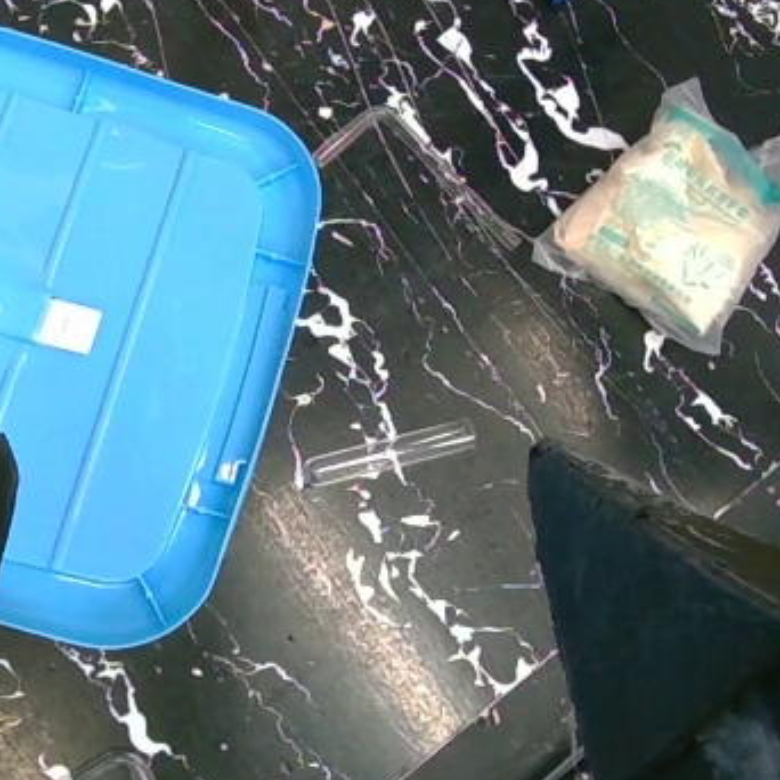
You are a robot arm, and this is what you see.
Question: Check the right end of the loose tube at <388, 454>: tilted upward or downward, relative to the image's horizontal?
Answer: Upward.

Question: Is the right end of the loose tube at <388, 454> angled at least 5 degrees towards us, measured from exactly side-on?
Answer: No.

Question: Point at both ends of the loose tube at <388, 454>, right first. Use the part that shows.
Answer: <474, 431> and <303, 476>

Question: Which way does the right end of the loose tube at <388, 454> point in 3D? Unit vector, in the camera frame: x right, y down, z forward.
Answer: x=0.92, y=-0.23, z=0.31

